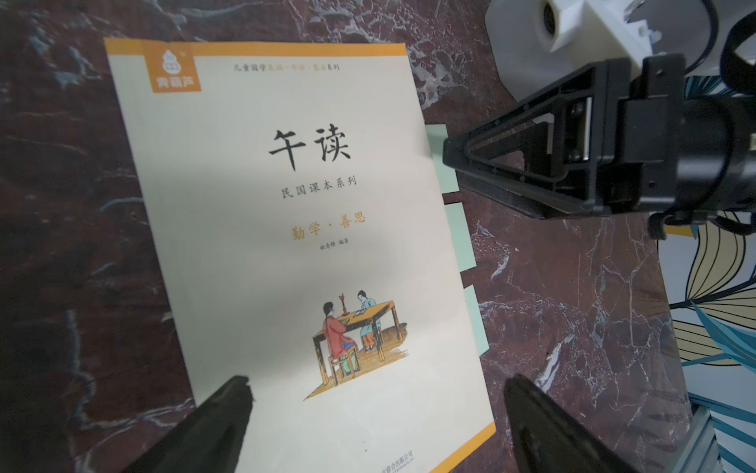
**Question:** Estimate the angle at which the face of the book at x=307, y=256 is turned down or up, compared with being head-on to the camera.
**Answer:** 4 degrees up

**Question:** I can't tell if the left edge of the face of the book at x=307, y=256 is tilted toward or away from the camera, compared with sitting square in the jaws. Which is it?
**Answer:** Toward the camera

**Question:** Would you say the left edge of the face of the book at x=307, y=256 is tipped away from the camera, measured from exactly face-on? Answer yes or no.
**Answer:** No

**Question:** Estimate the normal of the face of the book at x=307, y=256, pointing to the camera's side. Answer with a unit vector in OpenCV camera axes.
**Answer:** x=0.49, y=-0.13, z=-0.86

